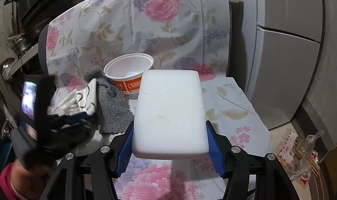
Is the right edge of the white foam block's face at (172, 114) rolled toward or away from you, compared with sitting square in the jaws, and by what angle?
Toward by 1°.
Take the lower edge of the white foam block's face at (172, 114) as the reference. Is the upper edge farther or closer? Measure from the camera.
Farther.
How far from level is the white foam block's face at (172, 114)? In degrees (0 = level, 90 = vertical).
13°.
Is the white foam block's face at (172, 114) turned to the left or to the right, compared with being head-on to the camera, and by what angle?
0°.
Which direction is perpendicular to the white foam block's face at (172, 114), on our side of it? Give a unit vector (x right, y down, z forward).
(-0.02, -0.60, -0.80)
